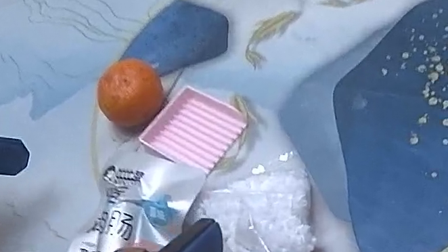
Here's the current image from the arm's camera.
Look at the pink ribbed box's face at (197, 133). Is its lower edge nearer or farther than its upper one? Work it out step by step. Normal (right, down, forward): [-0.24, -0.58, -0.78]
Result: Nearer
